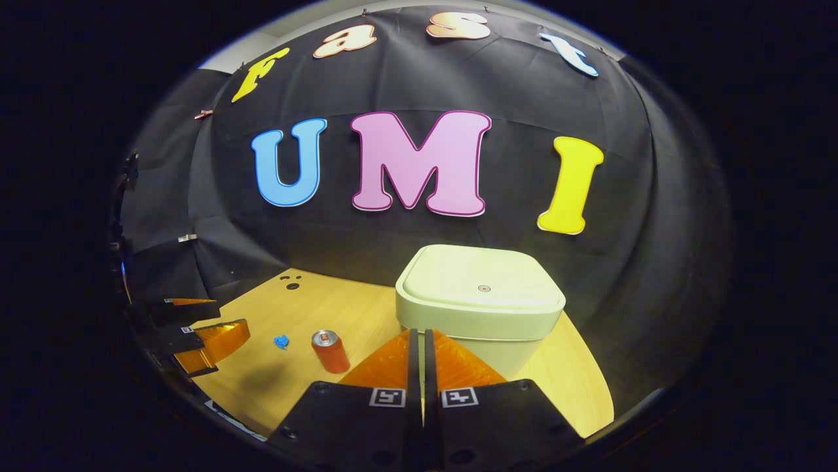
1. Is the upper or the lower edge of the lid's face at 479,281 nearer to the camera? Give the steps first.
Normal (right, down, forward): x=0.03, y=-0.96, z=-0.26
Result: the lower edge
